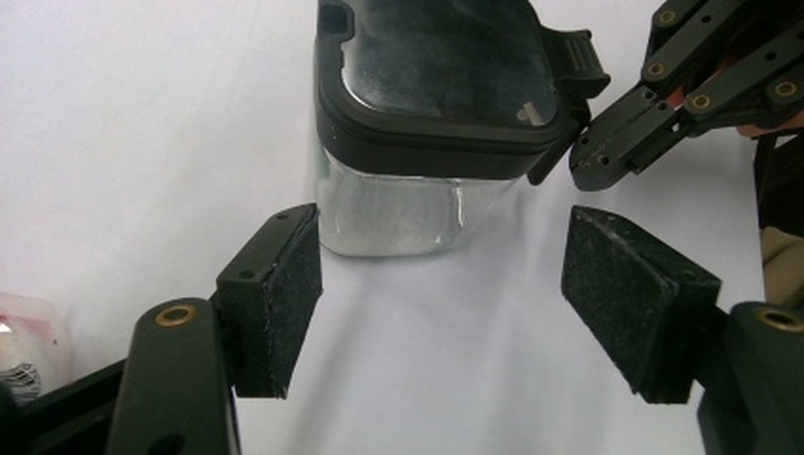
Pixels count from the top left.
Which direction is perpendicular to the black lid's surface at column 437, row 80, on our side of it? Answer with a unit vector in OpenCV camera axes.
x=0.20, y=-0.41, z=-0.89
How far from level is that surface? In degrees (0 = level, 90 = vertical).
2 deg
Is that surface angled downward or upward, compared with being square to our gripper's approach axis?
up
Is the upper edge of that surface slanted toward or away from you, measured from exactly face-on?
away
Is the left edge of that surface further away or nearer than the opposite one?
nearer
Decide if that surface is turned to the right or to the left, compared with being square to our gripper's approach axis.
right
